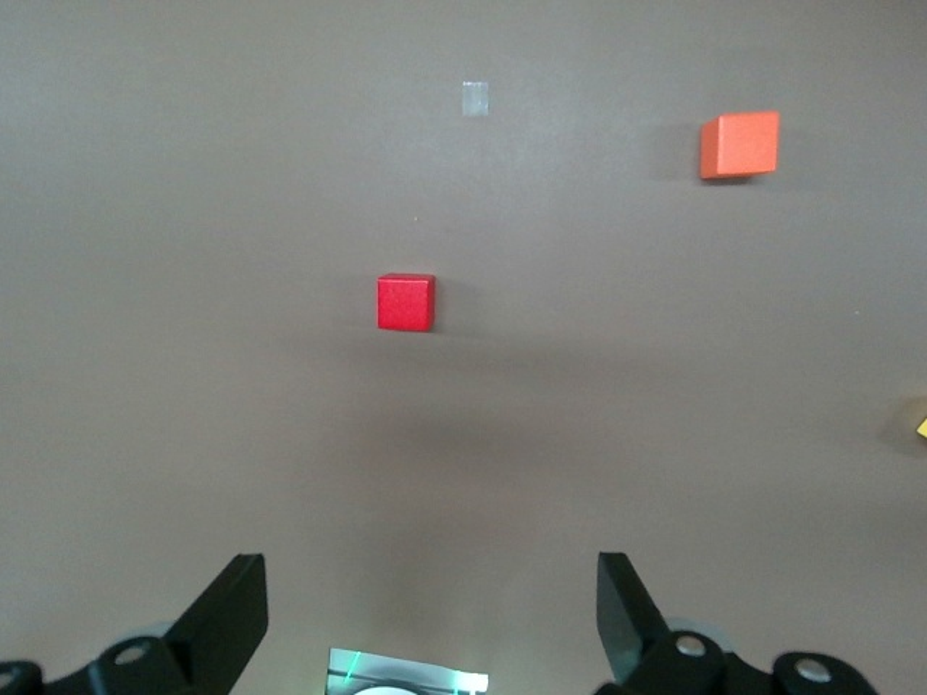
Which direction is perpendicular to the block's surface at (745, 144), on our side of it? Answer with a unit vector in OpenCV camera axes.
x=-0.11, y=0.23, z=-0.97
